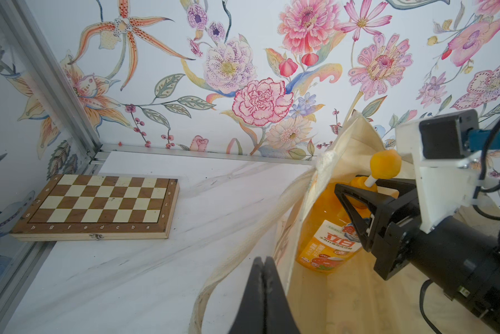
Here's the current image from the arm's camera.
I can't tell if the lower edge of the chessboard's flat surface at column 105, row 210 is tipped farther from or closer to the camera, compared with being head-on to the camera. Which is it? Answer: closer to the camera
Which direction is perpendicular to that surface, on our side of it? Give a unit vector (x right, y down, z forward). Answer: x=0.14, y=-0.64, z=-0.75
